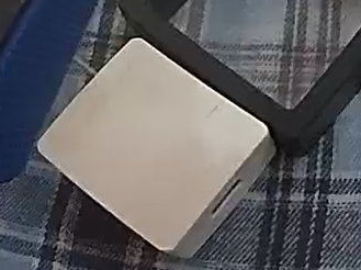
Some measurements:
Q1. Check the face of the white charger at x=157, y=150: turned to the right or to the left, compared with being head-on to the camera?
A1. left

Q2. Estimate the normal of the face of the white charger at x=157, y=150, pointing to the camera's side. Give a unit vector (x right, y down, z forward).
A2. (-0.23, -0.28, -0.93)

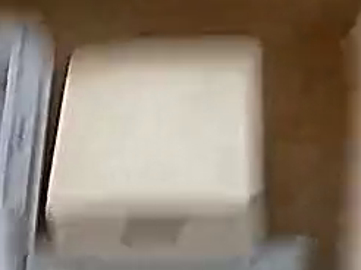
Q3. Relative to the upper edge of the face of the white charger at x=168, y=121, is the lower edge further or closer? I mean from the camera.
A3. closer

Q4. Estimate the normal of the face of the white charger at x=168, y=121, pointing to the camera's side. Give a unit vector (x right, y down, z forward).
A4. (-0.13, -0.69, -0.71)

